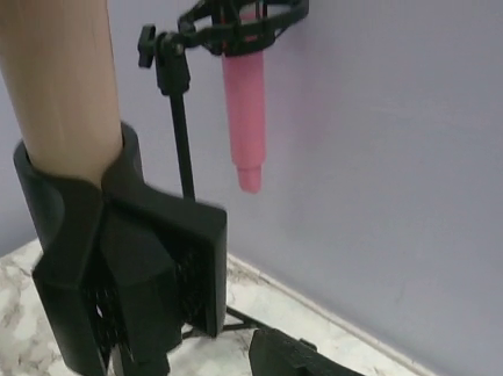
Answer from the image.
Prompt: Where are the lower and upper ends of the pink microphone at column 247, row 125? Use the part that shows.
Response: column 251, row 192 and column 242, row 53

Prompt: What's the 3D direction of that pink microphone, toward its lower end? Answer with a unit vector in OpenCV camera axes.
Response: (0.07, 0.81, 0.58)

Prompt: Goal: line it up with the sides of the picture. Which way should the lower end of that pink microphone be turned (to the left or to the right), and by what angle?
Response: Turn it 4° to the left

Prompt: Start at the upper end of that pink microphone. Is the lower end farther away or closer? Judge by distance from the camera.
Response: Farther away

